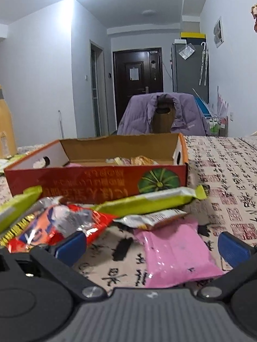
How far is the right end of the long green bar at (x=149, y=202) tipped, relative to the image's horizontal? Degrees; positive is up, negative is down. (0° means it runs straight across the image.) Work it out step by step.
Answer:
Ends: right (x=205, y=192); left (x=92, y=212)
Result: 10
